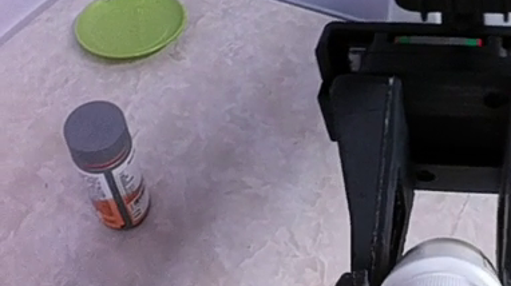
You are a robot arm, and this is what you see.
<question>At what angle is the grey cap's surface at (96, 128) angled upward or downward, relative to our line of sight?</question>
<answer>Upward by 41 deg</answer>
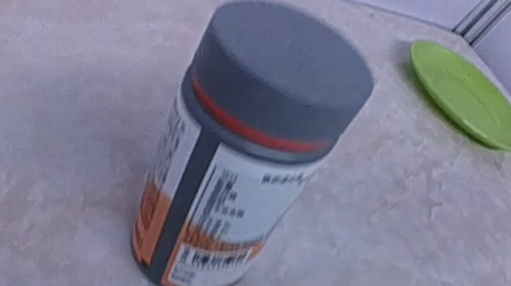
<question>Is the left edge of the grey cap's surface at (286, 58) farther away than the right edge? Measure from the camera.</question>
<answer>Nope</answer>
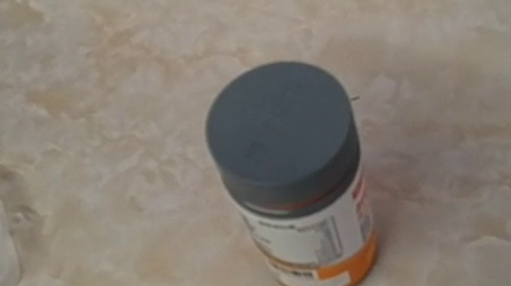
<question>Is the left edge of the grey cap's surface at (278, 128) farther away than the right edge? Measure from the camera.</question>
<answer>Yep</answer>
